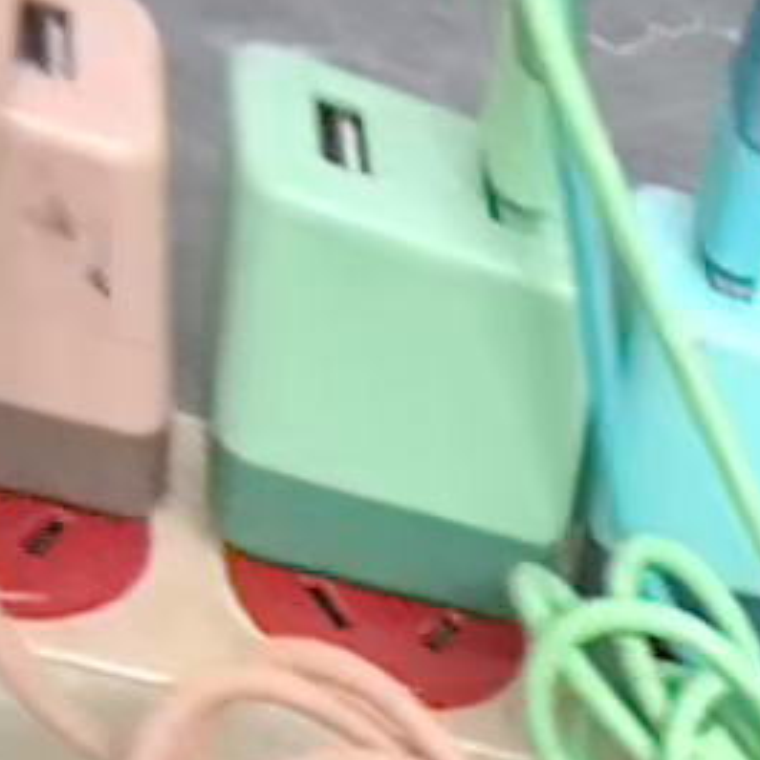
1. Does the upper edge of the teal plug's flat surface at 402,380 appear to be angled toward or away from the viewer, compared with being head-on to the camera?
Toward the viewer
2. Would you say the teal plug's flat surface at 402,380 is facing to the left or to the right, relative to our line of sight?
To the right
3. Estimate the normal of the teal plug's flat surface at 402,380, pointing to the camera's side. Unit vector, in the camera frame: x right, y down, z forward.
[0.12, 0.55, -0.83]
